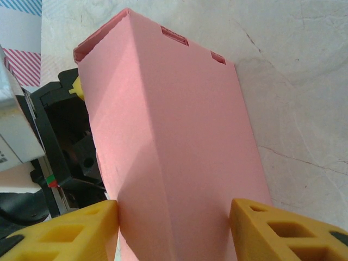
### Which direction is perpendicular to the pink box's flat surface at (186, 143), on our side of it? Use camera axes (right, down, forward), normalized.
(0.73, -0.26, -0.63)

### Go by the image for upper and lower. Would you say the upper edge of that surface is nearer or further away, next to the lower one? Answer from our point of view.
Further away.

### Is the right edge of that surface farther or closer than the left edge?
Farther.

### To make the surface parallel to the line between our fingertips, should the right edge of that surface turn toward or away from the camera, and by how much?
Turn it 47 deg toward the camera.

